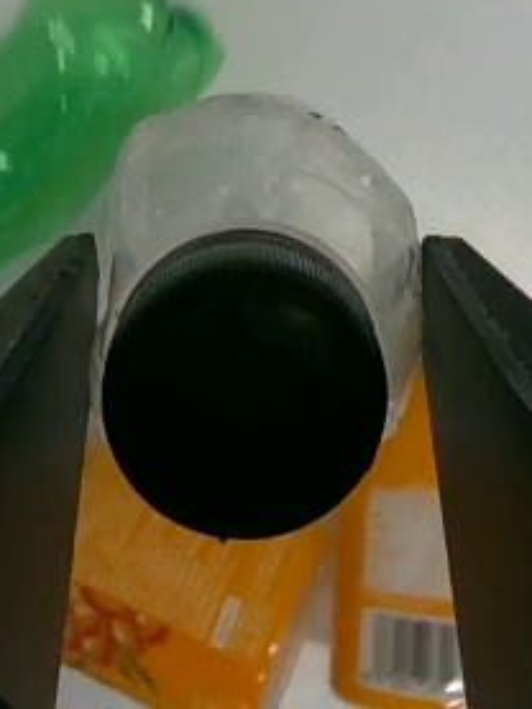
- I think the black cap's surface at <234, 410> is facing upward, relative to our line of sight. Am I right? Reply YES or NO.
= NO
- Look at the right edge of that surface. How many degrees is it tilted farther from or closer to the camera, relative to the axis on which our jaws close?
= 0°
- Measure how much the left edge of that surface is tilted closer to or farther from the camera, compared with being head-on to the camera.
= 2° farther
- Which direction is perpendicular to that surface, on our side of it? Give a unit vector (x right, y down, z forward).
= [0.00, 0.29, -0.96]
